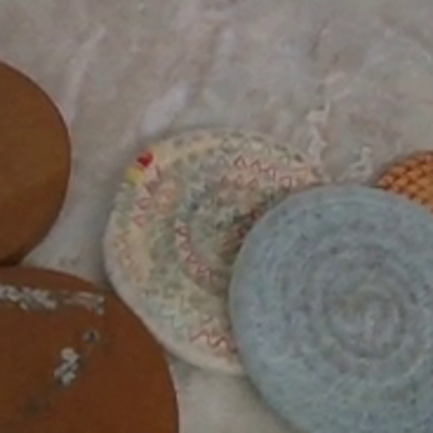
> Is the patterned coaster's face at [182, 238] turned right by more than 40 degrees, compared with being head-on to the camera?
No
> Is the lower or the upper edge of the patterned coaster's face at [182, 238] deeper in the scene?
Upper
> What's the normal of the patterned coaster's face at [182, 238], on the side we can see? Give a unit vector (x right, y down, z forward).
(0.28, -0.46, -0.84)
